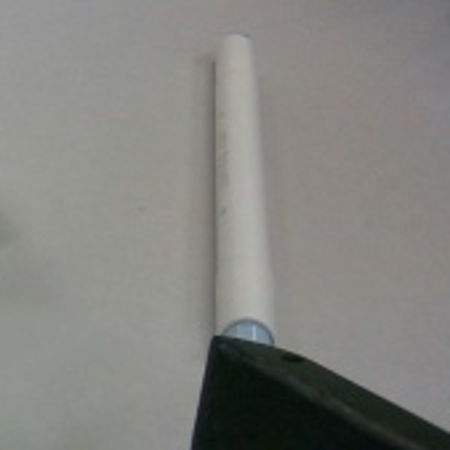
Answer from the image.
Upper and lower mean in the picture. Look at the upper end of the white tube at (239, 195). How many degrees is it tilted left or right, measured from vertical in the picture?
left by 2°
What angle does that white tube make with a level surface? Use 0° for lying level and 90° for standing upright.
0°
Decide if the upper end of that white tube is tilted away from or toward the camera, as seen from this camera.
away
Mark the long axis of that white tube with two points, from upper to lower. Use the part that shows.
(233, 34) and (245, 345)
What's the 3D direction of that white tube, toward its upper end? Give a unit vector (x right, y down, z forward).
x=-0.03, y=-0.67, z=0.74
